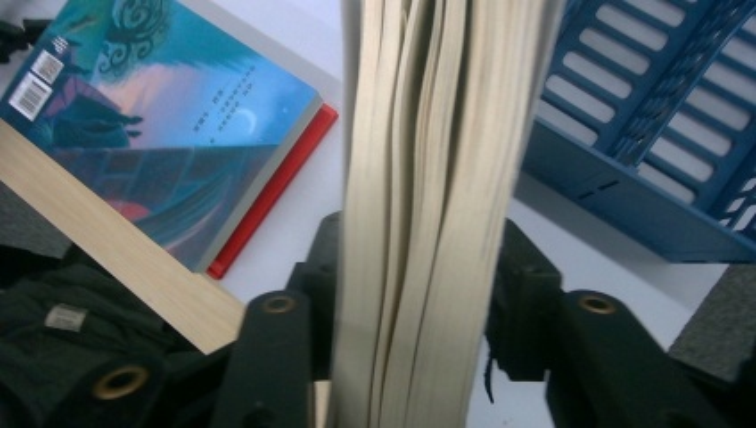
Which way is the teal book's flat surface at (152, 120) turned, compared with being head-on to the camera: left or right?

left

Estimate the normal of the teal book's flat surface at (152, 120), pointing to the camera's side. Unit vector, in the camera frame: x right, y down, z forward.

[-0.14, -0.09, -0.99]

